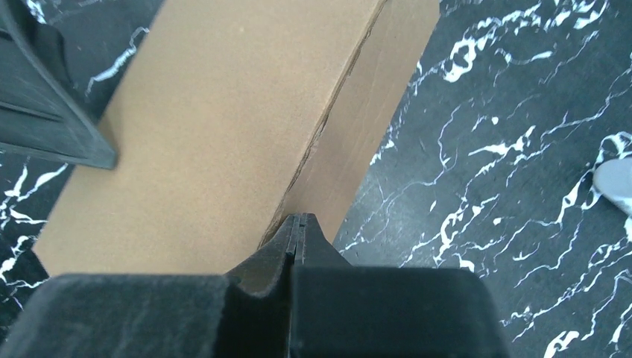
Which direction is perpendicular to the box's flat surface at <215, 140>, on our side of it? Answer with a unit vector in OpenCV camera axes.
x=-0.44, y=-0.19, z=-0.88
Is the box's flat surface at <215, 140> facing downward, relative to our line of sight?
no
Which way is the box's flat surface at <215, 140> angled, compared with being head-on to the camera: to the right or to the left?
left
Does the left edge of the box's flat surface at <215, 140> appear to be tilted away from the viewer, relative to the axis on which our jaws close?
yes
